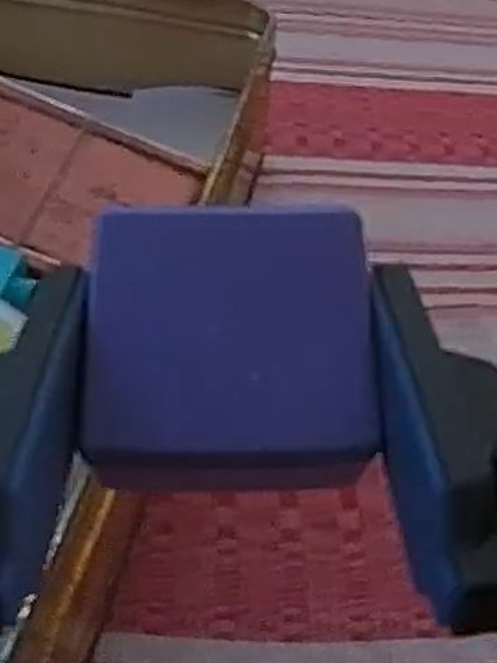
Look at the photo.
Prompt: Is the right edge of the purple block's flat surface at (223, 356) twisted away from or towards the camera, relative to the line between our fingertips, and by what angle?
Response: 0 degrees

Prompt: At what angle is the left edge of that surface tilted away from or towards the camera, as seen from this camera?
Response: towards the camera by 1 degree

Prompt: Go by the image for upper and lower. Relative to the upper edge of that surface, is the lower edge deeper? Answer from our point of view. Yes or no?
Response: no

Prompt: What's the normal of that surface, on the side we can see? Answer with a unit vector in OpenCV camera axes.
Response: (0.04, -0.37, -0.93)

